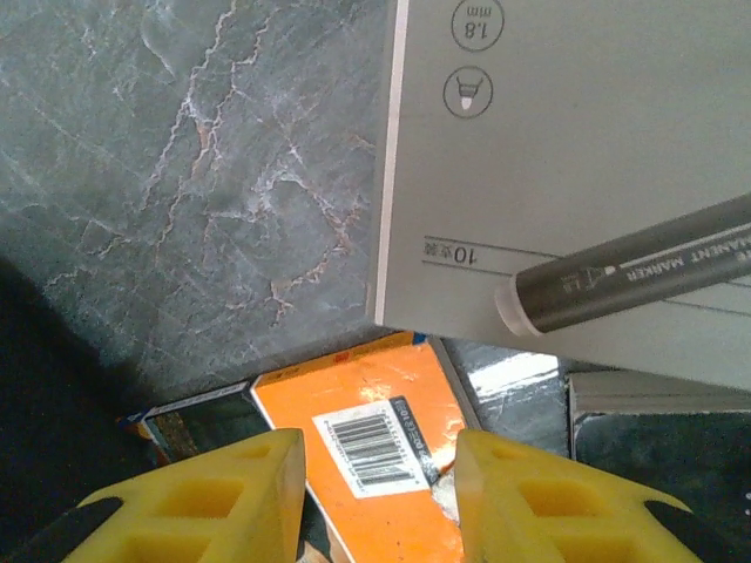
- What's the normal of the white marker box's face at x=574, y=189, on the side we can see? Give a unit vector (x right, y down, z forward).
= [-0.26, 0.40, -0.88]
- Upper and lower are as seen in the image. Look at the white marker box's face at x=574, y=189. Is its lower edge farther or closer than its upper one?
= farther
